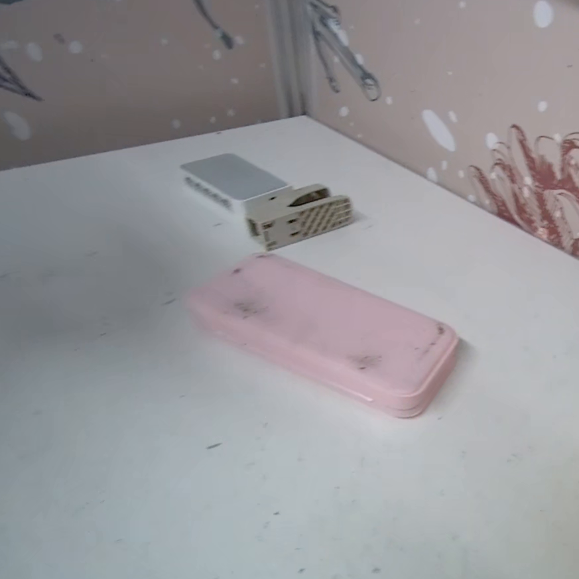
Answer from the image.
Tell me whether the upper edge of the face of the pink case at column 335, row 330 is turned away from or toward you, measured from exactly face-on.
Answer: away from me
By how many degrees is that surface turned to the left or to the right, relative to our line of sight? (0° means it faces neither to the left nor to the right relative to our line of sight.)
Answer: to the left by 6°
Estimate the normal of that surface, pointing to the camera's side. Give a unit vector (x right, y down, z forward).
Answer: (-0.11, -0.81, -0.57)
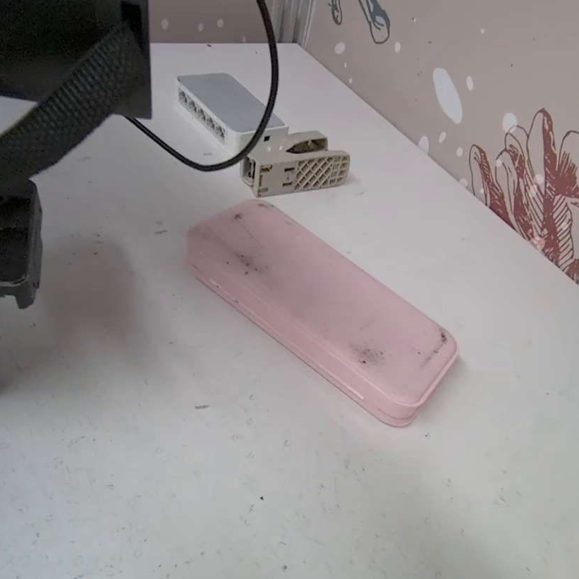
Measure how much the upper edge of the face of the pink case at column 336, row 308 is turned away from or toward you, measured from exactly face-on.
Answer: away from me by 48°
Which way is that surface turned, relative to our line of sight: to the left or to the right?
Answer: to the right
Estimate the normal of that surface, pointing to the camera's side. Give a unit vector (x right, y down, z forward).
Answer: (0.20, -0.74, -0.64)
